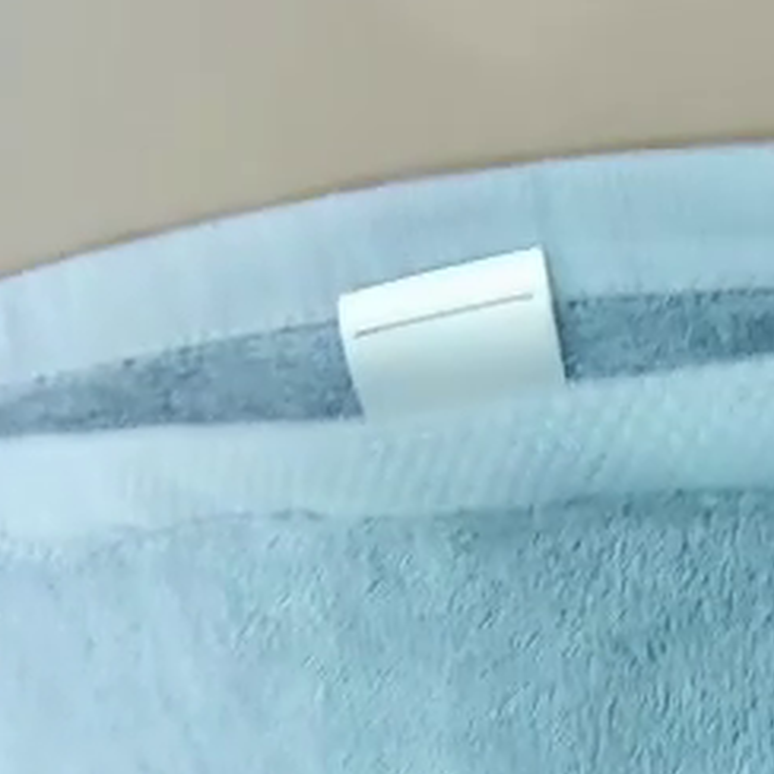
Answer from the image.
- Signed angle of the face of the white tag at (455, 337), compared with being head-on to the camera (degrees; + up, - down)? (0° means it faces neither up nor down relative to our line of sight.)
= -3
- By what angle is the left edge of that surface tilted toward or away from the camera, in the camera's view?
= Away from the camera by 22 deg.
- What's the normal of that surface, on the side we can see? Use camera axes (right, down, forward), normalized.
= [-0.43, 0.10, -0.90]
